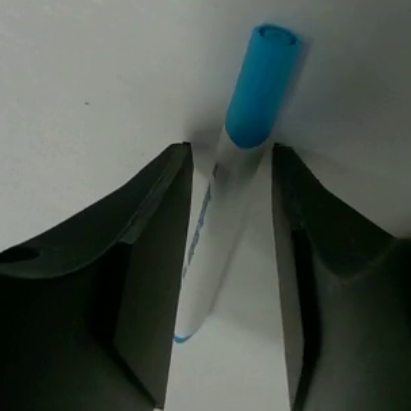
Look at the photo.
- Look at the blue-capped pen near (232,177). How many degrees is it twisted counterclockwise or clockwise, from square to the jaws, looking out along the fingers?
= 14° clockwise
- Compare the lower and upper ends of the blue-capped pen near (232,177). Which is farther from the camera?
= The lower end
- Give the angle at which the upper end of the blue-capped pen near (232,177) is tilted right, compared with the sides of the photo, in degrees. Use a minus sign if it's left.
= 16
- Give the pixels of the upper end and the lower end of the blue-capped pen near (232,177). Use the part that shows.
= (276,26) and (183,343)
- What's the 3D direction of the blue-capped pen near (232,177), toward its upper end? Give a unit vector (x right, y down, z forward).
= x=0.17, y=-0.65, z=-0.74
